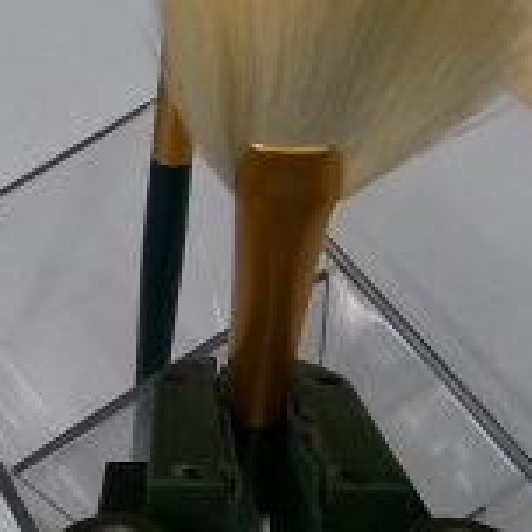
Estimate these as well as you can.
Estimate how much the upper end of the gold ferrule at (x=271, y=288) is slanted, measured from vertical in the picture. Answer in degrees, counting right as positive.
7
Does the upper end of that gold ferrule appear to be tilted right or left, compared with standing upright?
right
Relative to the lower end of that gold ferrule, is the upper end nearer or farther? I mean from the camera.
nearer
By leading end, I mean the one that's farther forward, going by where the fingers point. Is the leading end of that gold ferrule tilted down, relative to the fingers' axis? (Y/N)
Y
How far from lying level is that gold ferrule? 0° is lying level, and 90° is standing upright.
60 degrees
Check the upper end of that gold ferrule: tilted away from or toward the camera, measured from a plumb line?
away
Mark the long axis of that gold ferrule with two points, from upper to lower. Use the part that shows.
(x=288, y=144) and (x=255, y=426)
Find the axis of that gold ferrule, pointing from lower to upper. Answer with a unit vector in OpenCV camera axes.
[0.09, -0.87, -0.48]
